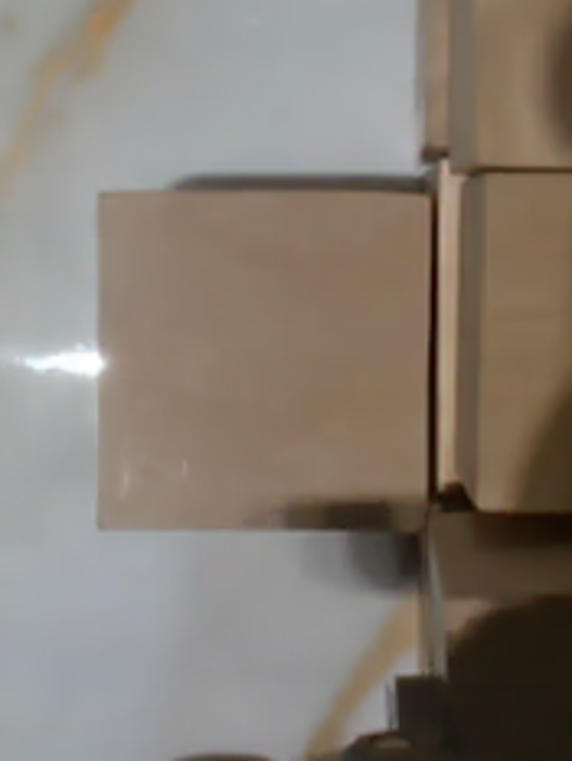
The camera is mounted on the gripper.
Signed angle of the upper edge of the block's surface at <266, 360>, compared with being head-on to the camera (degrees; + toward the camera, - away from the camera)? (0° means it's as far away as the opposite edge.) 3
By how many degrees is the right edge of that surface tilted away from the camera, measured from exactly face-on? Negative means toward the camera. -3
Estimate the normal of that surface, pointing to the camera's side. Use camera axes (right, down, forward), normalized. (-0.03, 0.07, -1.00)
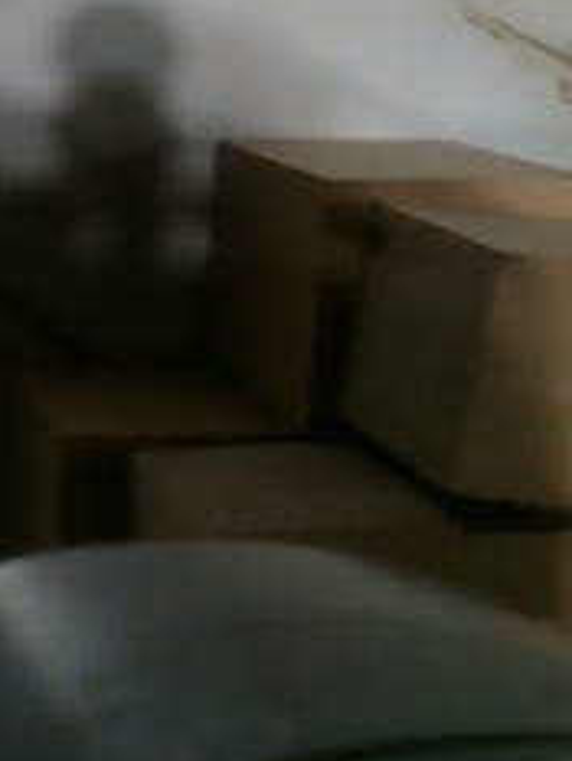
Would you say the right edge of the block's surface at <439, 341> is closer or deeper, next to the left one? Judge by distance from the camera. Closer
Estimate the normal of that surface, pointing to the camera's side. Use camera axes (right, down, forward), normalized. (-0.89, -0.02, -0.45)
